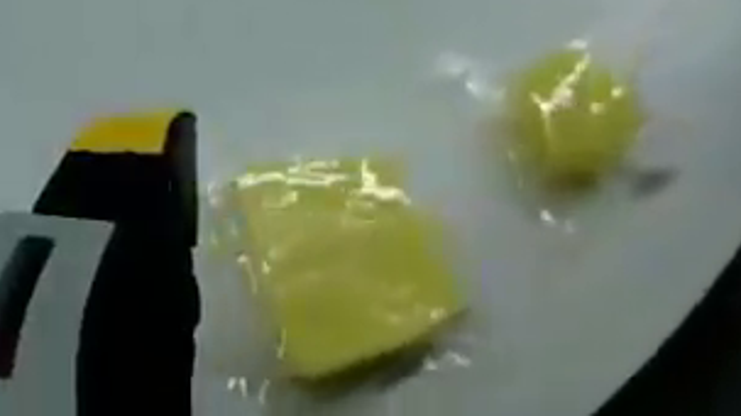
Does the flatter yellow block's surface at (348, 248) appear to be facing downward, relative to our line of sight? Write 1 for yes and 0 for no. 0
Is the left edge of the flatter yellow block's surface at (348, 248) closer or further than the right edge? closer
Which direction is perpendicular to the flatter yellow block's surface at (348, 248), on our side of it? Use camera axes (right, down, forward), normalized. x=0.29, y=-0.32, z=-0.90
